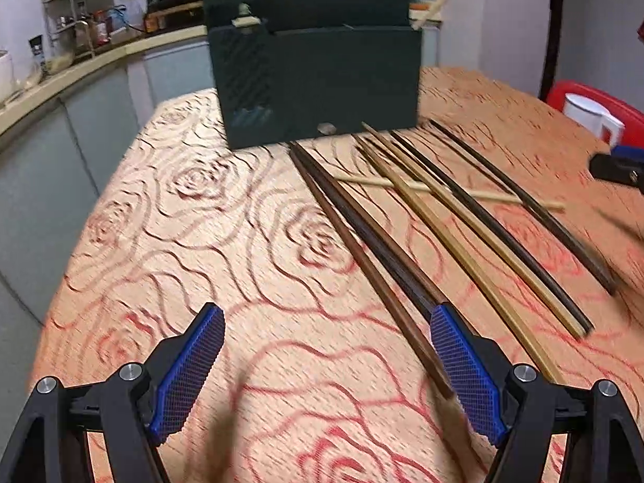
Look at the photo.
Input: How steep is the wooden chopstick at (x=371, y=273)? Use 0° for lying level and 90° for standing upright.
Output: 0 degrees
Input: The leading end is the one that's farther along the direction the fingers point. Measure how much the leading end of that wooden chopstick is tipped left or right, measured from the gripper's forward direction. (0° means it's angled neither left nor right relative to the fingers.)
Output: left by 23 degrees
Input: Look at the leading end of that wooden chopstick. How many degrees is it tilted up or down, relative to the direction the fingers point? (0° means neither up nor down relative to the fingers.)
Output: up by 24 degrees
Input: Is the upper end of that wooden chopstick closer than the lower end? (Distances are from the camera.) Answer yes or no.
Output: no
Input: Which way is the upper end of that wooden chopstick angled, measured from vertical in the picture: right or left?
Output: left
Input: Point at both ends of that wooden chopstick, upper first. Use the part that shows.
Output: (x=287, y=150) and (x=453, y=395)
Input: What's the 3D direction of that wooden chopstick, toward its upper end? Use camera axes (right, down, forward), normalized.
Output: (-0.36, -0.62, 0.69)
